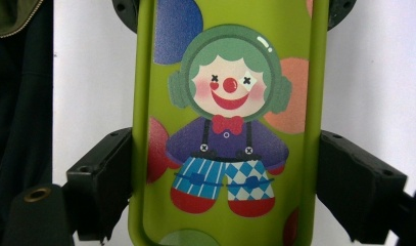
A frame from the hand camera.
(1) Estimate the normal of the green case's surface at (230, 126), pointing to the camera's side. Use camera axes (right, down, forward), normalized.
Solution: x=0.02, y=0.02, z=-1.00
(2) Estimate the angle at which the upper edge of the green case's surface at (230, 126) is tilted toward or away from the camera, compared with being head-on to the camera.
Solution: 2° toward
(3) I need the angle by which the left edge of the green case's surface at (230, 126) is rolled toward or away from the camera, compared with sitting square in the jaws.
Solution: 2° away
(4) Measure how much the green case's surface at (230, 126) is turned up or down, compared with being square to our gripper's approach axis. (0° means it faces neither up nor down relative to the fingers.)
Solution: 17° up
